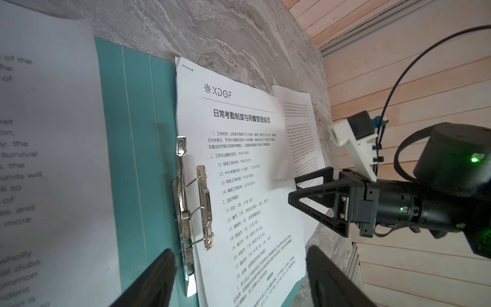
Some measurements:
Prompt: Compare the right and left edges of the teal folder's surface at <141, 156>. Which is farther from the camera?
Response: the right edge

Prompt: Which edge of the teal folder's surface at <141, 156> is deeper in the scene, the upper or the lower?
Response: the upper edge

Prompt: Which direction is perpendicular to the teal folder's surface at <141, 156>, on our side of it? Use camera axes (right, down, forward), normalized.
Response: [0.76, -0.15, -0.64]

